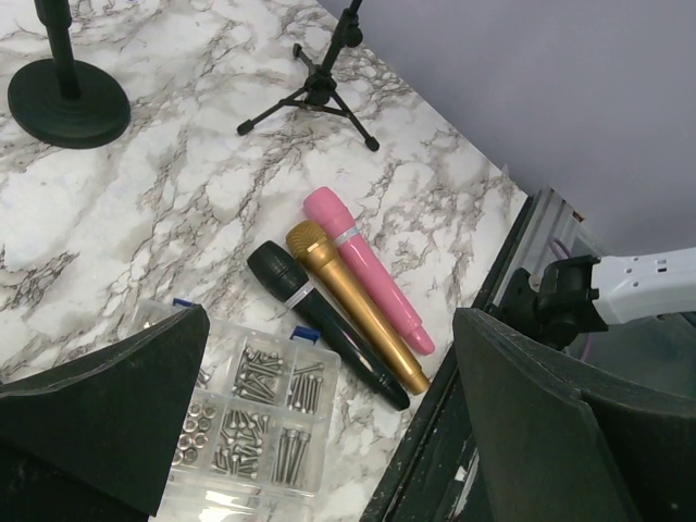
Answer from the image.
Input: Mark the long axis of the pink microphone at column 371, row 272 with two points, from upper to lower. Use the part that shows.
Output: column 315, row 190 and column 428, row 354
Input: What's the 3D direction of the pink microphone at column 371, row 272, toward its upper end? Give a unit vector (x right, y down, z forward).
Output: x=-0.57, y=-0.82, z=0.01
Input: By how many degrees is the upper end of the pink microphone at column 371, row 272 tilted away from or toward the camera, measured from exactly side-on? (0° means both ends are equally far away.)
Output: Toward the camera by 3°.
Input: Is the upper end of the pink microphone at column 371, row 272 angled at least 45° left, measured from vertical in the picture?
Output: No.
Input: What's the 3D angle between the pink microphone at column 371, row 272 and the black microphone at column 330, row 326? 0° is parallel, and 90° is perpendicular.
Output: 10°.
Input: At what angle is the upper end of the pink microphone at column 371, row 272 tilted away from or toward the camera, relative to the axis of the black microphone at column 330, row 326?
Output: Away from the camera by 6°.
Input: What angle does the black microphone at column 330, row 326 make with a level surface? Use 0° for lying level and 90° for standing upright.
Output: 5°.
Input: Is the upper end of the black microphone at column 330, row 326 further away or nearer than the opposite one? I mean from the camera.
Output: Nearer.
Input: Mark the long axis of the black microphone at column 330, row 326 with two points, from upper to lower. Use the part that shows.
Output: column 257, row 248 and column 407, row 407
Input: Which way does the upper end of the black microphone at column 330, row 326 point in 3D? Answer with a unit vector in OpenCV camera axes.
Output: x=-0.67, y=-0.73, z=-0.10
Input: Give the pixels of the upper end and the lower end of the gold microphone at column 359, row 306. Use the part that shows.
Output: column 294, row 227 and column 427, row 388
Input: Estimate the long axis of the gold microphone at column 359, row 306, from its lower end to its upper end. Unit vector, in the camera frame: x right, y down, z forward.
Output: x=-0.63, y=-0.77, z=-0.03
